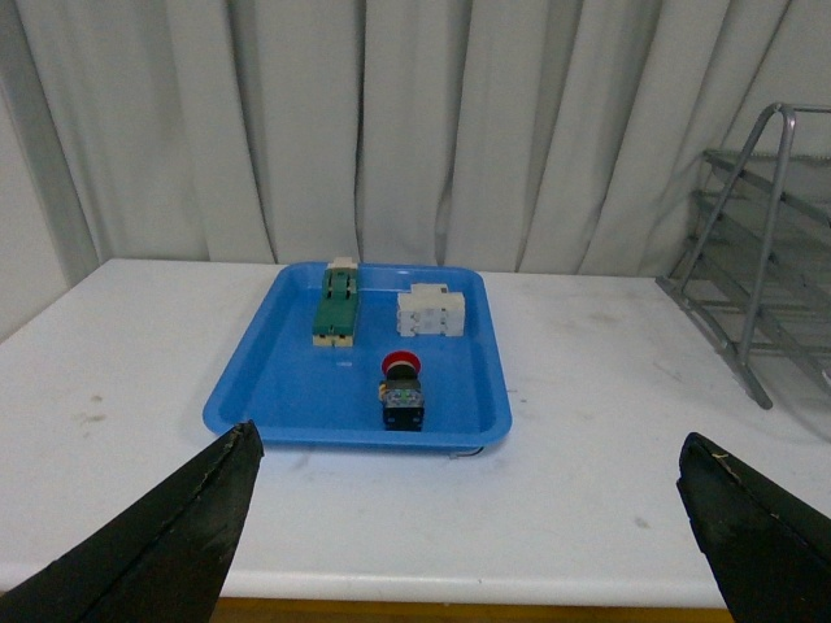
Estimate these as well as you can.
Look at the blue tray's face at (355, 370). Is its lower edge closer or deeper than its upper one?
closer
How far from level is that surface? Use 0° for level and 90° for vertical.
1°
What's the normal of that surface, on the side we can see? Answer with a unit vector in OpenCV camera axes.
x=0.03, y=-0.86, z=-0.51
